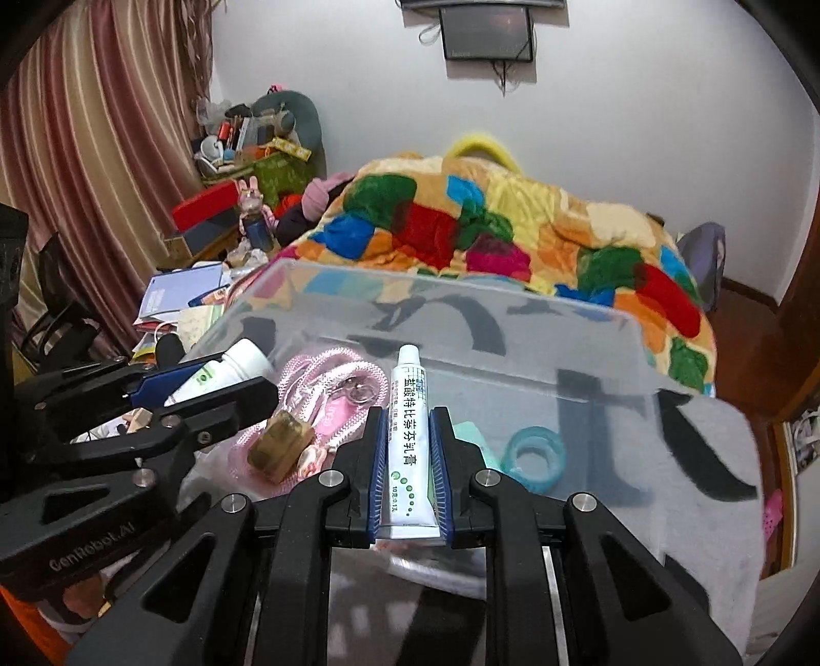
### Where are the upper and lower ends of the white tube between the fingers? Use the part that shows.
column 409, row 345 and column 405, row 539

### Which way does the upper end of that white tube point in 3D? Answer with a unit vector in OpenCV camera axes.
[0.01, -0.68, 0.73]

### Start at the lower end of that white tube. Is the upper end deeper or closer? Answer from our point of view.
Deeper.

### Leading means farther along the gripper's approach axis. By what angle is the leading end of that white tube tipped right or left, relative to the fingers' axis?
Right by 2°.

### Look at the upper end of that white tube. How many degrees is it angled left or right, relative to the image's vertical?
Right by 1°.

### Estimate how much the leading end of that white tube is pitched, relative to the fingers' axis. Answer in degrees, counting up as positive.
29

